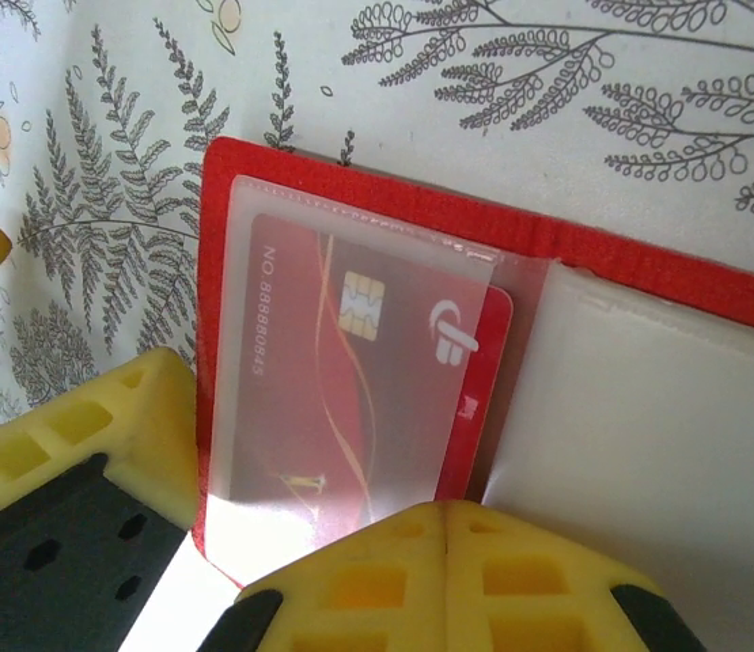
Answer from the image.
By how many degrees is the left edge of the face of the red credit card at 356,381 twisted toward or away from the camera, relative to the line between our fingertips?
29° away
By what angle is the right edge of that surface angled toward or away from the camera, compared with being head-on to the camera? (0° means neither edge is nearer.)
39° toward
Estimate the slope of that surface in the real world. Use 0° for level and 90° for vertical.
5°
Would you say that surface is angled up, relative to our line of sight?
no
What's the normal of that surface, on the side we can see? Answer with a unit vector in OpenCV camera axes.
(-0.57, 0.21, -0.79)
